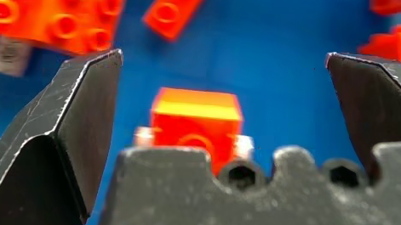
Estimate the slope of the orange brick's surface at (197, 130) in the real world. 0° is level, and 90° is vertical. 16°
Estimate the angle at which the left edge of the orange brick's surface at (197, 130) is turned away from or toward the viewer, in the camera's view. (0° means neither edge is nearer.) away by 1°
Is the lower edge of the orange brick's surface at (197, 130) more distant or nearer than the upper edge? more distant
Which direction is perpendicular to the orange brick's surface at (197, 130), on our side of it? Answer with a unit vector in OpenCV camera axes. [-0.01, 0.27, -0.96]
